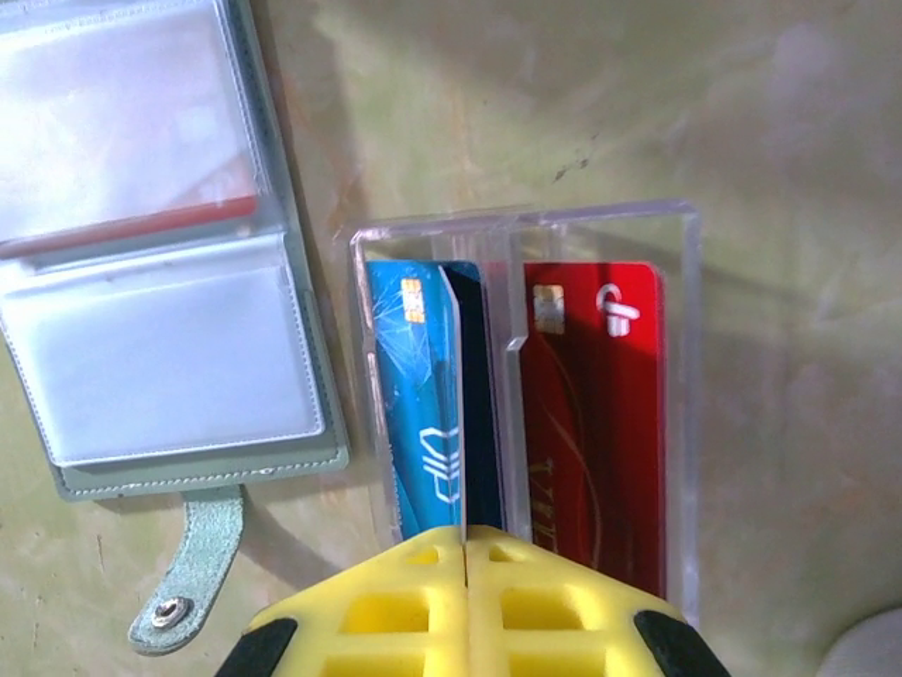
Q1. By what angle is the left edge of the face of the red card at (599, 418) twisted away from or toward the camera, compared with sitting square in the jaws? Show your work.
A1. Normal (right, down, forward): [-0.77, 0.21, -0.61]
Line between the fingertips: [1.00, -0.03, -0.02]
Result: Away by 49°

